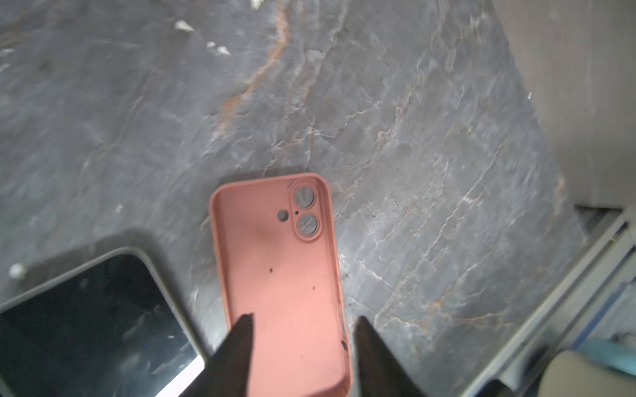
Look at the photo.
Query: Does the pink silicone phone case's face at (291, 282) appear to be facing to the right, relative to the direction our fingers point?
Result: Yes
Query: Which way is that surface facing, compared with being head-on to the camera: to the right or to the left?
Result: Right
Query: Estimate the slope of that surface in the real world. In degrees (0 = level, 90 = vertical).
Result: 0°
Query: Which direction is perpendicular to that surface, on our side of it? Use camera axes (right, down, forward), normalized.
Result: [0.30, 0.02, -0.95]
